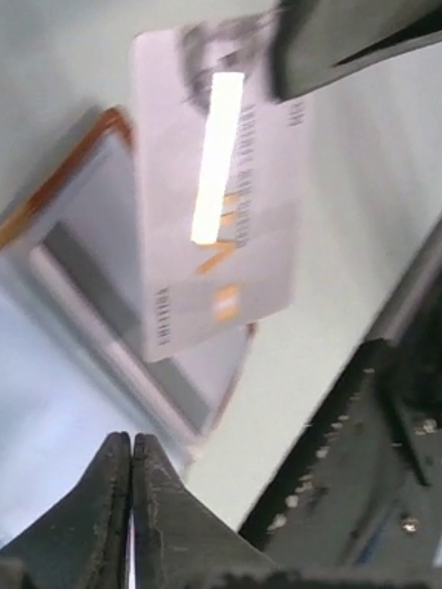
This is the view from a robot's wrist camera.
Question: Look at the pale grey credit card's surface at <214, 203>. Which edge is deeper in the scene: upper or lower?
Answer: The lower edge.

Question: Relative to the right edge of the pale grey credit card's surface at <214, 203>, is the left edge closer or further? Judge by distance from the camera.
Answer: Closer.

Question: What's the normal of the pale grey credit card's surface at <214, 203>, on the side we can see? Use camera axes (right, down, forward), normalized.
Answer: x=0.59, y=0.44, z=-0.68

